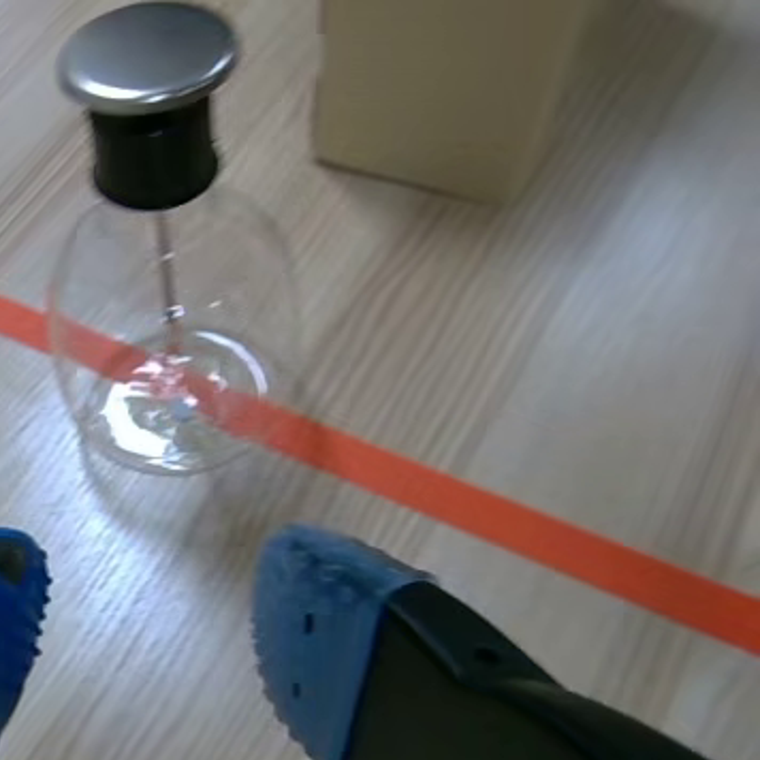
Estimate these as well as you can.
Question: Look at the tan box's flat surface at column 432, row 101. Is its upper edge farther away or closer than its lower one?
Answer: Closer.

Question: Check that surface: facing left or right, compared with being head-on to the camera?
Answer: Left.

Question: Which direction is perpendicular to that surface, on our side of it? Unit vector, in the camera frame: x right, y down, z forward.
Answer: [-0.37, 0.69, -0.62]

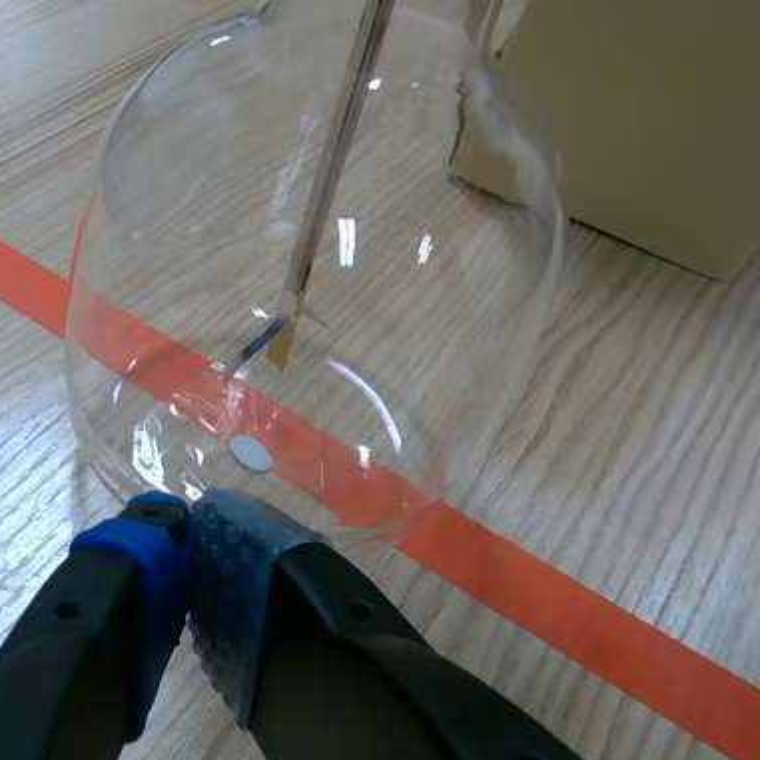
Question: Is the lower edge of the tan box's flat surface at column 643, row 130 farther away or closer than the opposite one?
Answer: Farther away.

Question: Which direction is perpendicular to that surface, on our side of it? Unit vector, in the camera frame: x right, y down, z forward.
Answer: [-0.42, 0.51, -0.75]

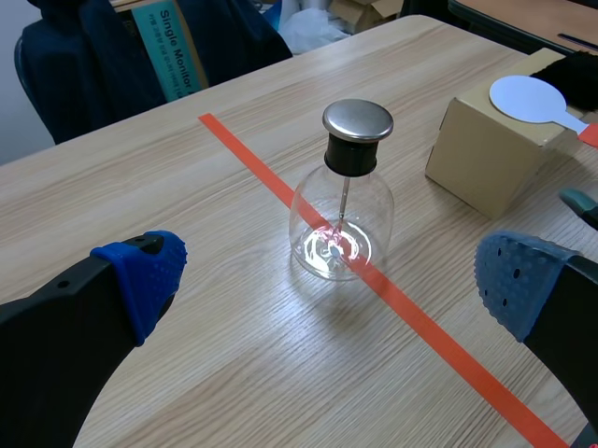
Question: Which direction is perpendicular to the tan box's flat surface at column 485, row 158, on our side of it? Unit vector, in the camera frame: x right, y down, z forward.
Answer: [-0.77, 0.48, -0.41]

